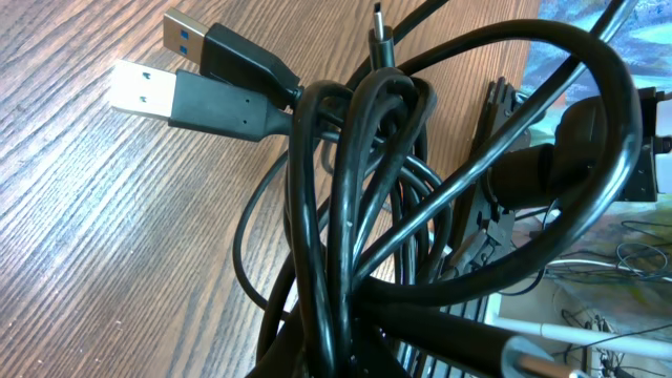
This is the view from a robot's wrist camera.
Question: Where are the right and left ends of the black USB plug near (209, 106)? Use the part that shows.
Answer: (291, 125) and (111, 85)

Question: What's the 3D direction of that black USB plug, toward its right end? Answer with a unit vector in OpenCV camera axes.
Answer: [0.85, 0.11, 0.51]

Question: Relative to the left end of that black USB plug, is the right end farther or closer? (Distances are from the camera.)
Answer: Farther

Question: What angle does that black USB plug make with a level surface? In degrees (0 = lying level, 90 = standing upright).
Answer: 1°

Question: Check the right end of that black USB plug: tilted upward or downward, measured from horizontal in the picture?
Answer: Downward

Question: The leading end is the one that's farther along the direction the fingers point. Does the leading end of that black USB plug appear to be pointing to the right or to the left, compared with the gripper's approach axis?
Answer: To the right

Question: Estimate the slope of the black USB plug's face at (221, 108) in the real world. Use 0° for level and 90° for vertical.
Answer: 18°

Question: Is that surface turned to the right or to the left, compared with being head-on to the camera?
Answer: To the right

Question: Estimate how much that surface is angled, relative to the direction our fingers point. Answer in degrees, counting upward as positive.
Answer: 16

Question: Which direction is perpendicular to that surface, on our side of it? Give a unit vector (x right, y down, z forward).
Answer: [0.52, 0.15, -0.84]

